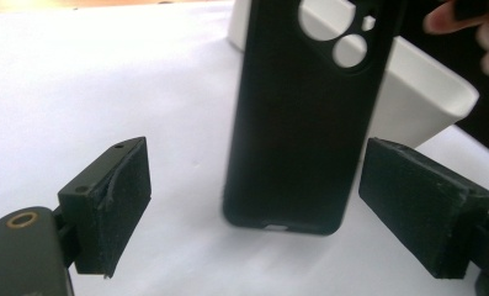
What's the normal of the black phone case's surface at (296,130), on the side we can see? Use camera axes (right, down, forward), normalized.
[0.07, 0.27, -0.96]
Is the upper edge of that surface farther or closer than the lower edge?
Closer
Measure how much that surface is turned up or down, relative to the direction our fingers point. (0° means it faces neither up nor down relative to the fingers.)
2° up
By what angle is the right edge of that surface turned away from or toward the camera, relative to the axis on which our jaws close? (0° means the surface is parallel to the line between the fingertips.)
1° away
